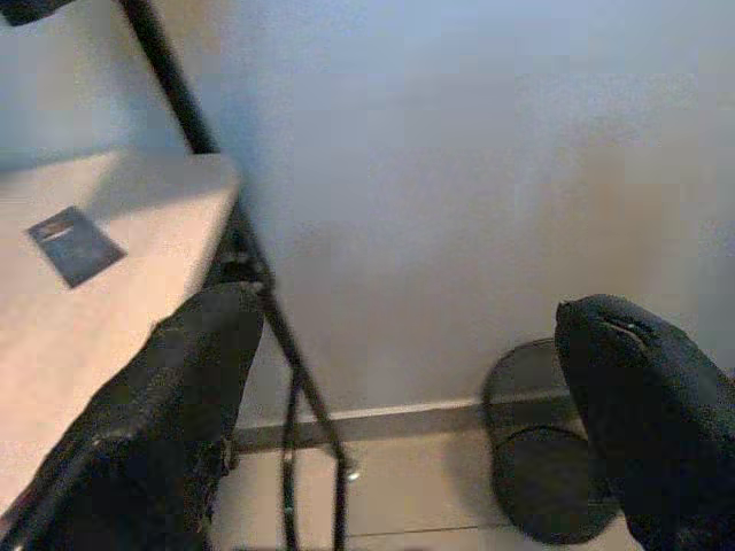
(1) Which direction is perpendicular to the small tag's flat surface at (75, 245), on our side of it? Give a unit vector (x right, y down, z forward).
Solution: [-0.21, -0.67, -0.71]
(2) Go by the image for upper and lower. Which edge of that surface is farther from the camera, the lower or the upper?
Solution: the upper edge
